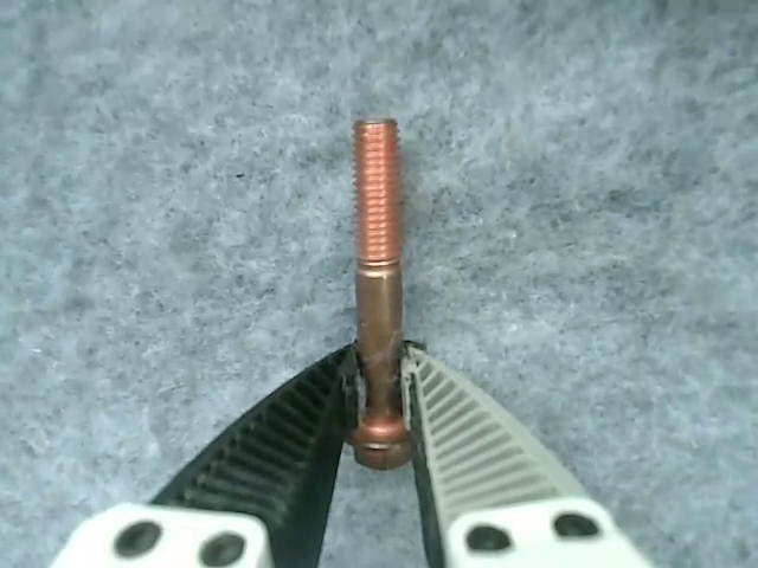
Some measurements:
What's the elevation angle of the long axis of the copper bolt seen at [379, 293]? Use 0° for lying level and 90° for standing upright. 1 degree.
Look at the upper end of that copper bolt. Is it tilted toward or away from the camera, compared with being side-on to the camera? Toward the camera.
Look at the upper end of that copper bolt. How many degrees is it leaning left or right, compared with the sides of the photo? Left by 1 degree.
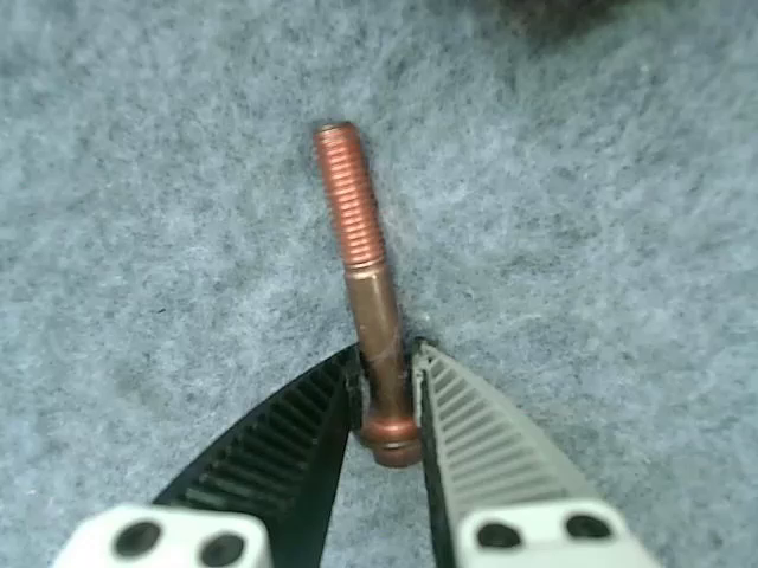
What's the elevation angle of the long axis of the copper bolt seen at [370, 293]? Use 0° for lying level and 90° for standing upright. 3 degrees.
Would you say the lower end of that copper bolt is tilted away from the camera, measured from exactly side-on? Yes.
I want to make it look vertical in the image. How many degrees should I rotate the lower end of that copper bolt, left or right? Turn it left by 11 degrees.
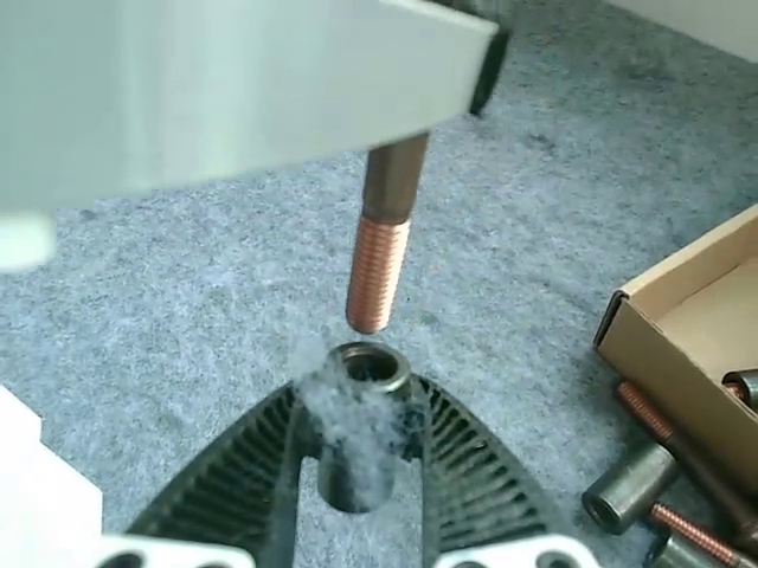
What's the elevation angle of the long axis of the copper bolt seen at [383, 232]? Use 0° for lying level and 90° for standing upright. 74 degrees.
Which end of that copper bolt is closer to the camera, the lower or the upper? The upper end.
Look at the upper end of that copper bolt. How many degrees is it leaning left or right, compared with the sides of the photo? Right by 11 degrees.
